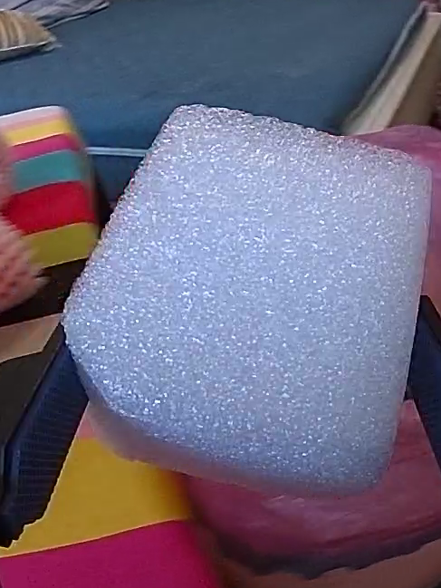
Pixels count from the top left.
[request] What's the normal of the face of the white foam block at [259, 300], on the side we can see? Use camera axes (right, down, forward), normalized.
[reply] x=-0.07, y=-0.37, z=-0.93
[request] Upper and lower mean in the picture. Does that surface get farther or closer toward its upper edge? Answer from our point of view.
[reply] farther
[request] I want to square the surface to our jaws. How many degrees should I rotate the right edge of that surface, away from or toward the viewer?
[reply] turn it 1 degree away from the viewer
